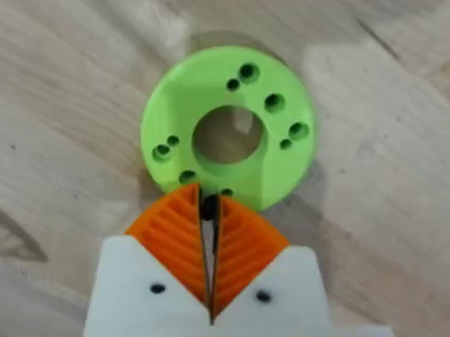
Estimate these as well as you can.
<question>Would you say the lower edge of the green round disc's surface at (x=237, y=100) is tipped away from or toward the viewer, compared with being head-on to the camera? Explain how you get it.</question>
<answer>Normal (right, down, forward): (0.09, 0.34, -0.94)
Result: Away from the viewer.</answer>
